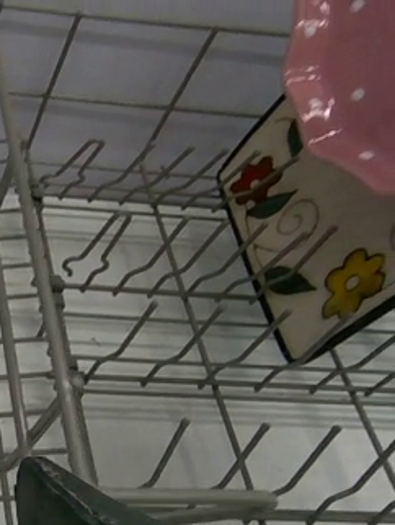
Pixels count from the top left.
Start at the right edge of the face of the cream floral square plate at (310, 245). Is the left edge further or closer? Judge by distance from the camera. further
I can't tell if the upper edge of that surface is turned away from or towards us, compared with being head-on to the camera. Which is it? away
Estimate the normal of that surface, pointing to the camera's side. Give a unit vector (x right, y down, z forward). x=-0.73, y=-0.26, z=-0.63
